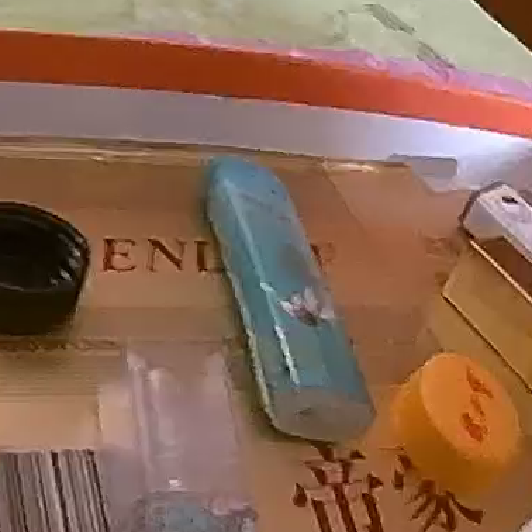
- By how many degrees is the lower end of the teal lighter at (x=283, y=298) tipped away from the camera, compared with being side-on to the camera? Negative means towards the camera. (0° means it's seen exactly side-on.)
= -46
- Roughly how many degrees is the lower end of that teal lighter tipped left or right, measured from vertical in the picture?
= right by 19 deg
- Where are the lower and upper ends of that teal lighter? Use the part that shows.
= (x=328, y=446) and (x=229, y=153)
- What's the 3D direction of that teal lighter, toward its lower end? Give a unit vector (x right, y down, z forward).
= (0.23, 0.65, -0.73)
